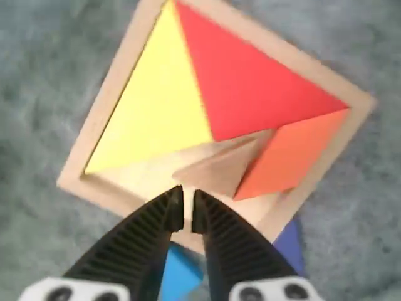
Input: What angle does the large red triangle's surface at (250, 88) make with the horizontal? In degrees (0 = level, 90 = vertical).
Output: 1°.
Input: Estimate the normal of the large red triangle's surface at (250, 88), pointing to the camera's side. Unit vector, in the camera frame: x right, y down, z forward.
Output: (0.02, 0.31, -0.95)
